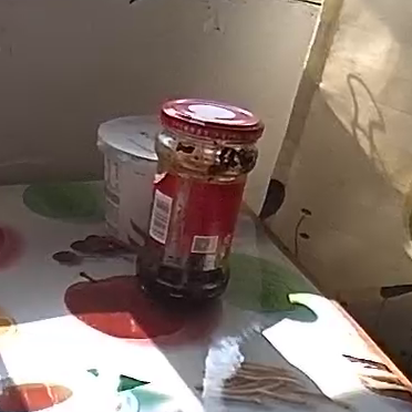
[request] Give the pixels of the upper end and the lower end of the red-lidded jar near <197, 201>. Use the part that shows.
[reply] <217, 102> and <177, 301>
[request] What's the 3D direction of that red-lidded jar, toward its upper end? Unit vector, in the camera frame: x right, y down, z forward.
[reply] x=0.19, y=-0.91, z=-0.36
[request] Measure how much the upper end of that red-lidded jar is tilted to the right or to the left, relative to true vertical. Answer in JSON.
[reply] {"direction": "none", "degrees": 0}
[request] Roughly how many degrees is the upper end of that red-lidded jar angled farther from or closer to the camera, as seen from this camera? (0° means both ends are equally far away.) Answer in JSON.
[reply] {"direction": "closer", "degrees": 21}
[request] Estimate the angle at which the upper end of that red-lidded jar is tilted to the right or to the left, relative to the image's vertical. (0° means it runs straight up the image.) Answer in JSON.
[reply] {"direction": "right", "degrees": 11}
